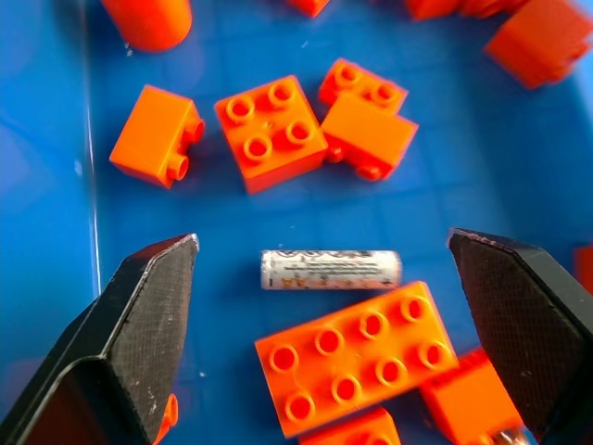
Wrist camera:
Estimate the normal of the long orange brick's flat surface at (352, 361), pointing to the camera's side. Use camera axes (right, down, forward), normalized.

[0.01, -0.26, -0.97]

